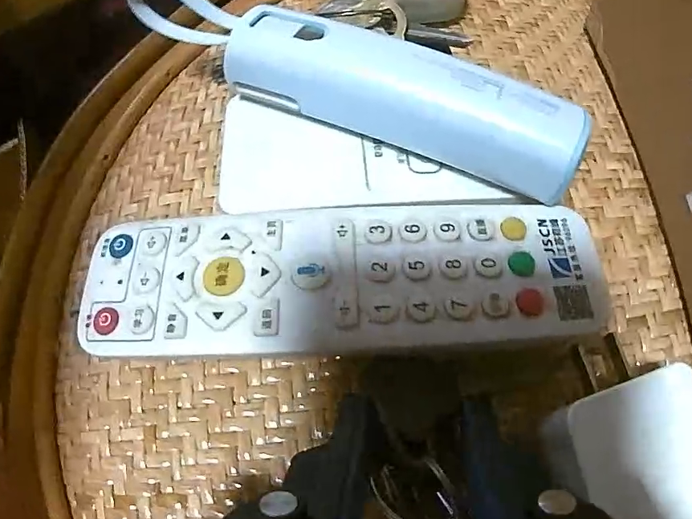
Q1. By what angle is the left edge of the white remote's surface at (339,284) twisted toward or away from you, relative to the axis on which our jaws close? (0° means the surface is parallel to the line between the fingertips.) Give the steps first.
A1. Normal (right, down, forward): x=-0.05, y=-0.42, z=-0.91
Line between the fingertips: x=0.99, y=0.00, z=-0.13
Result: Toward me by 4 degrees

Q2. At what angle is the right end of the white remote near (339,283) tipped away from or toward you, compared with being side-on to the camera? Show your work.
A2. Ends: right (607,267); left (75,299)
Axis, left to right (right, down, forward): x=1.00, y=-0.06, z=-0.03
Result: Toward me by 3 degrees

